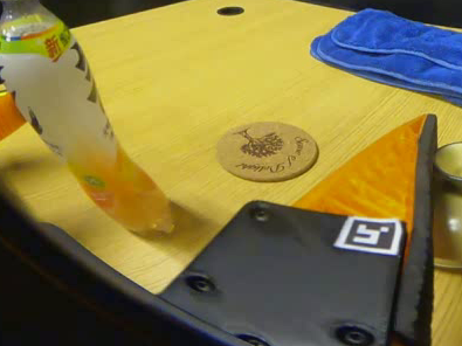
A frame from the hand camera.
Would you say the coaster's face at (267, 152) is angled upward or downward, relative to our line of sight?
up

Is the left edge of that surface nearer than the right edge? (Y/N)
N

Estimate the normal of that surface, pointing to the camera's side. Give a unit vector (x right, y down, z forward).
(-0.24, -0.69, -0.69)

